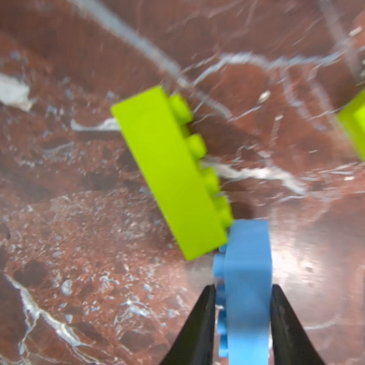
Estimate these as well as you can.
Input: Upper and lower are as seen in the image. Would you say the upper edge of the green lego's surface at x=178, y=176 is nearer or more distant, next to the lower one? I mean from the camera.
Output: Nearer.
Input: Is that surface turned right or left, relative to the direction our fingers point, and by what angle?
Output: Right by 6 deg.
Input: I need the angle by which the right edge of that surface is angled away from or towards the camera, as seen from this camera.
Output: Towards the camera by 10 deg.
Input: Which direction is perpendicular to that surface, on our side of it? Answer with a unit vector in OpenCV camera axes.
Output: [-0.15, 0.20, -0.97]
